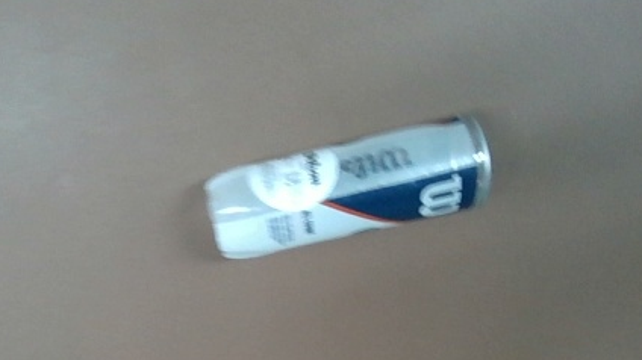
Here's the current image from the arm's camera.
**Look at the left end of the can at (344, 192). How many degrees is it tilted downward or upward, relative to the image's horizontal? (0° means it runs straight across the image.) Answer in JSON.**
{"direction": "down", "degrees": 14}

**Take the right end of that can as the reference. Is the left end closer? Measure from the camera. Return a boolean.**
True

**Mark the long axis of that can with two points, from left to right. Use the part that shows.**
(212, 226) and (490, 155)

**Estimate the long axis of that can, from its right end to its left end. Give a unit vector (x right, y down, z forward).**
(-0.97, 0.23, -0.11)

